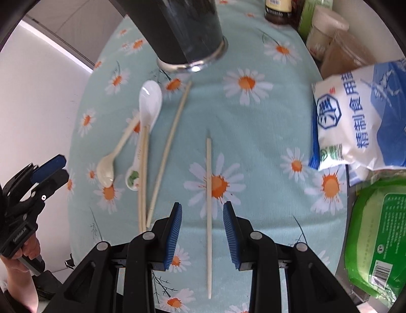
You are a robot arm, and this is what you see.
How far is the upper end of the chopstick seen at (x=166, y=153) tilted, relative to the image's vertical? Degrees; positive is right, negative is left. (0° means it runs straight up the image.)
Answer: 16
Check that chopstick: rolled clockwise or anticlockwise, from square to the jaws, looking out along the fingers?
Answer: Clockwise
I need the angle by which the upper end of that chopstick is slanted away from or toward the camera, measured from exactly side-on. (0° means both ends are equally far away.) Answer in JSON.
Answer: {"direction": "away", "degrees": 7}
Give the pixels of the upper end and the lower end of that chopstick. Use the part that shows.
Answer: (x=190, y=80) and (x=147, y=227)
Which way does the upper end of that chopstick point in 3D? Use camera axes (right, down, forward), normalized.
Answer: [0.26, -0.96, 0.14]
